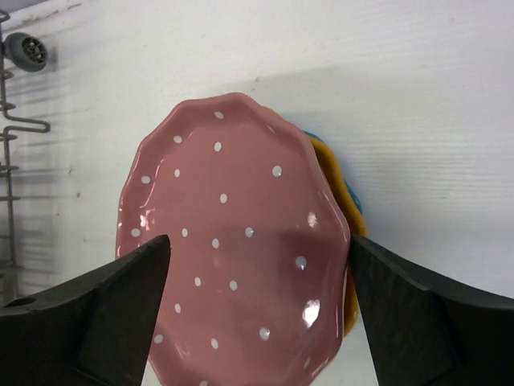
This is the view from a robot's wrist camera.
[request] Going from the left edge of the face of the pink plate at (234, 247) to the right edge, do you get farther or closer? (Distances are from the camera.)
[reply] closer
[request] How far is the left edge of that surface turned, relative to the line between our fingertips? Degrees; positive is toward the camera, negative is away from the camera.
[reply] -32
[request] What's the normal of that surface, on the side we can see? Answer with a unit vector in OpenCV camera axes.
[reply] (-0.53, 0.01, -0.85)
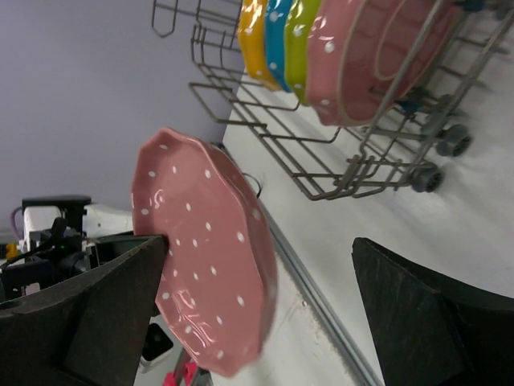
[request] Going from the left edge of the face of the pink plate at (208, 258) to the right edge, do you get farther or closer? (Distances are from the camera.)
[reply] closer
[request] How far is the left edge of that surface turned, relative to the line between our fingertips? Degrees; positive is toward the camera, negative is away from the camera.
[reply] -46
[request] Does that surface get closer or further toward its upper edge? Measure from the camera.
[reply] closer
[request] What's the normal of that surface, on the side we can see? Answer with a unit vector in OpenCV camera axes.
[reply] (-0.73, 0.16, -0.67)
